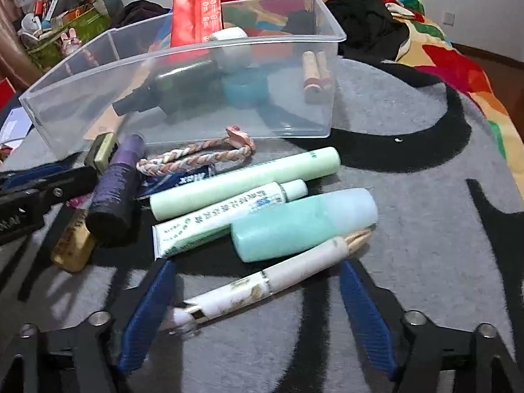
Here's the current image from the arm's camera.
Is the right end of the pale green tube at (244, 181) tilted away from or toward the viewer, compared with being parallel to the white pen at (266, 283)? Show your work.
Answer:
Ends: right (338, 155); left (150, 209)
Axis, left to right (right, down, forward): x=0.96, y=-0.28, z=0.06
Other ends: right (371, 231); left (157, 325)
Other axis, left to right: x=0.91, y=-0.36, z=0.20
Result: Toward.
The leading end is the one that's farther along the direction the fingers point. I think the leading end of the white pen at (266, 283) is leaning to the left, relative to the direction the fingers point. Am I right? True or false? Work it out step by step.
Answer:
Ends: right (371, 231); left (157, 325)
Axis, left to right (right, down, forward): x=0.91, y=-0.36, z=0.20
Fingers: x=-0.02, y=-0.26, z=0.96
Result: False.
